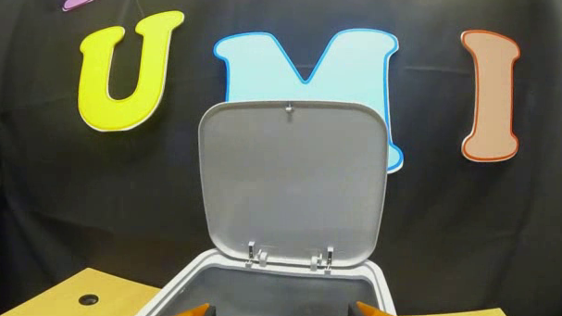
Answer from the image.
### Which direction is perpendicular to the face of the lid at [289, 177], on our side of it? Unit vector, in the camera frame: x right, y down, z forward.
x=-0.14, y=0.25, z=-0.96

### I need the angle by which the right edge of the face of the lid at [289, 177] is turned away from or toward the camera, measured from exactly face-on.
7° toward

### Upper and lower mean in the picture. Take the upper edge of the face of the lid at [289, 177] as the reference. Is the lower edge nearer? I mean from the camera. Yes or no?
no

